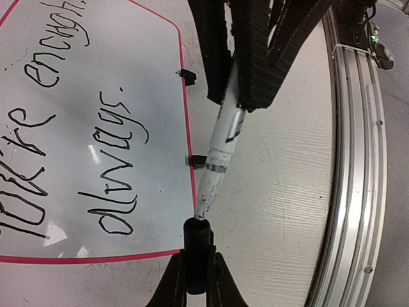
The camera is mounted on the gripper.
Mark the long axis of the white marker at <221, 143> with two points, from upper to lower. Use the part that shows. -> <240, 65> and <201, 220>
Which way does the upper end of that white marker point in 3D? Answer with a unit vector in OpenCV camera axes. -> [0.24, -0.96, -0.18]
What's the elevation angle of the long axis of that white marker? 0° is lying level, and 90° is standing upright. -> 24 degrees.
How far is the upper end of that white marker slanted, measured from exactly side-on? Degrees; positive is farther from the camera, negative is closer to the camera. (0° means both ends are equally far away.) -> -7
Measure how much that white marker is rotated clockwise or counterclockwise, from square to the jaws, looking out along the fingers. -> Clockwise by 14 degrees.
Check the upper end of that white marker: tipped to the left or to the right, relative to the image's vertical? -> To the right.
